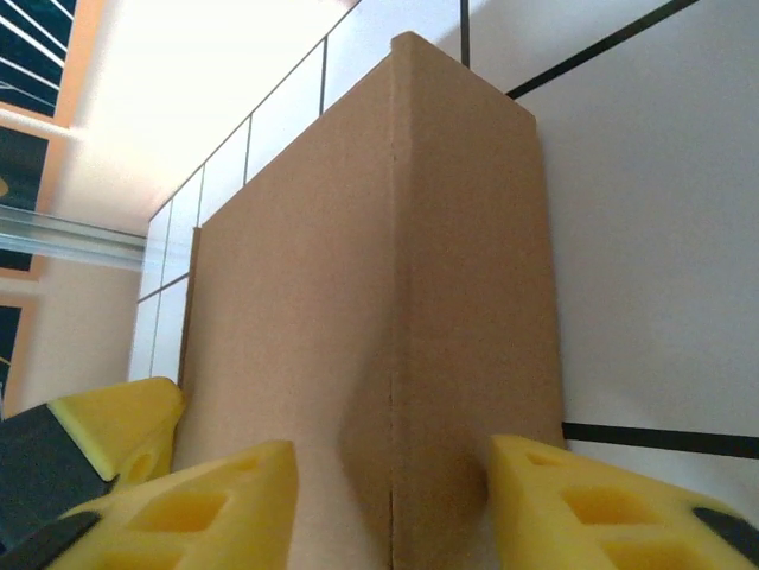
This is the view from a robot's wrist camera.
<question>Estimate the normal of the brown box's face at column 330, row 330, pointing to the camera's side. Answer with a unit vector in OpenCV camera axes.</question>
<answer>(-0.80, -0.17, -0.58)</answer>
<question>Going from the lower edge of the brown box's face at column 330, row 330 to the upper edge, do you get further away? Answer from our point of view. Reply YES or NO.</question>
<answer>YES</answer>
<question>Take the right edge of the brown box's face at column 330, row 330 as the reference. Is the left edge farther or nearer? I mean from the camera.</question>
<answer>farther</answer>
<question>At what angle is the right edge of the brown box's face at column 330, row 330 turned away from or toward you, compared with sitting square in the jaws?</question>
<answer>52 deg toward</answer>
